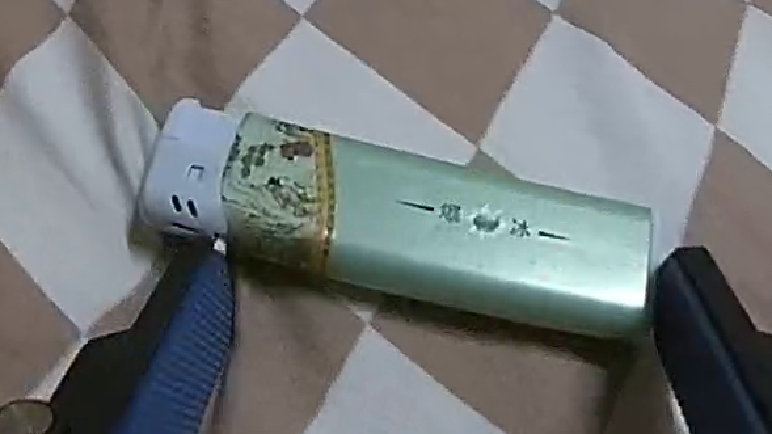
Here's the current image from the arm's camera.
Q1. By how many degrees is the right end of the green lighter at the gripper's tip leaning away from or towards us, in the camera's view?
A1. Away from us by 2 deg.

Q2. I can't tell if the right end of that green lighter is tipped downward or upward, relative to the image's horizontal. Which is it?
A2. Downward.

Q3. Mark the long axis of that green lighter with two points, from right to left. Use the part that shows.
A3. (656, 286) and (146, 157)

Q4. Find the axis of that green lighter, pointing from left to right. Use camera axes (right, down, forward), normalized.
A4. (0.97, 0.25, 0.01)

